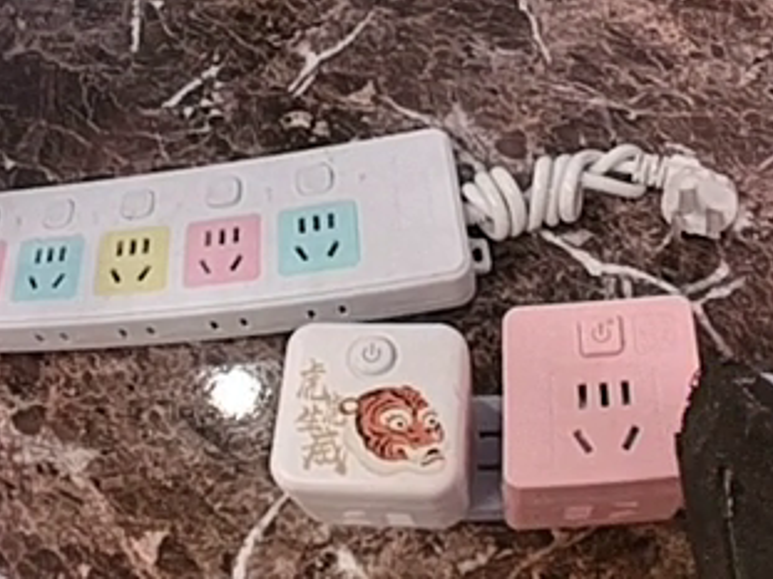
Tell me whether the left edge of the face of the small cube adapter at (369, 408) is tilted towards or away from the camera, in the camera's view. away from the camera
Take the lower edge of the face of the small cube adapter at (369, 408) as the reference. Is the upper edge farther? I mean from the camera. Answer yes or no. yes
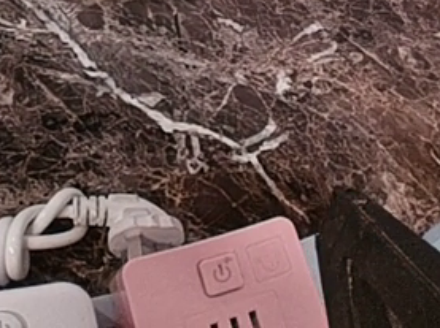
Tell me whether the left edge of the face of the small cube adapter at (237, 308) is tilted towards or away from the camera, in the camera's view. towards the camera
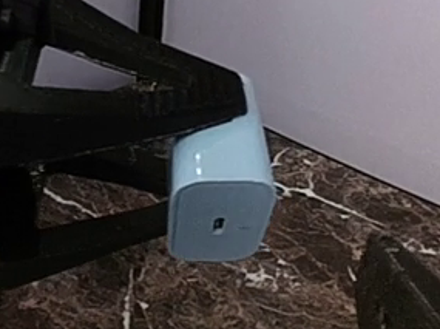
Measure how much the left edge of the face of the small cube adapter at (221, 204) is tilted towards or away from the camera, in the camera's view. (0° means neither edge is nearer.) towards the camera by 8 deg
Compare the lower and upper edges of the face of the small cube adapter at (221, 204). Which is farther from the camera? the lower edge
